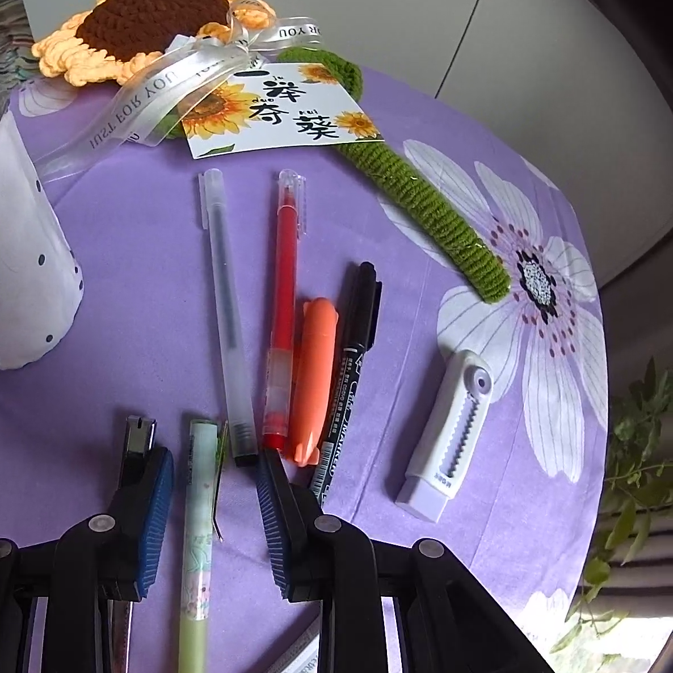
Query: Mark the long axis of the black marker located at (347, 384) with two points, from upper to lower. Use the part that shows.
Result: (371, 262) and (312, 504)
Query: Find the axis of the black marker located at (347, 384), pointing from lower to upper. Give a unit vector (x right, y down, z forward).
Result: [0.22, -0.84, 0.50]
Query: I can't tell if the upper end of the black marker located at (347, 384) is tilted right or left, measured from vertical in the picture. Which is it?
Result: Right.
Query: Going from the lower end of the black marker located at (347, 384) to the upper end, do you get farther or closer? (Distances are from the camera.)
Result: Farther.
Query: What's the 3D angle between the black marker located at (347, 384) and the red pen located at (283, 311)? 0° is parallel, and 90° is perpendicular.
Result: 13°.
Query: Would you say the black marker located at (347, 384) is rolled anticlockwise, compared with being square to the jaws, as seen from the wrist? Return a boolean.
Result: False
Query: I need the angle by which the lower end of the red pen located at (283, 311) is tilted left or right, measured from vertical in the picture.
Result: Left by 4°.
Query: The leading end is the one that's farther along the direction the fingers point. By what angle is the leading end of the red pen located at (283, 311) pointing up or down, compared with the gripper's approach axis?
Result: Up by 57°.
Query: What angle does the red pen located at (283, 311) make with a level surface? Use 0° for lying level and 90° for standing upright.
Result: 0°.
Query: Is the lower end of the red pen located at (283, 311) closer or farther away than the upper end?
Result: Closer.
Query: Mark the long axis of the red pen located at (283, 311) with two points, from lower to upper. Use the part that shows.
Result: (271, 451) and (288, 170)
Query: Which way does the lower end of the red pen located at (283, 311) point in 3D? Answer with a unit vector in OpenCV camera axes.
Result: [-0.01, 0.91, -0.41]
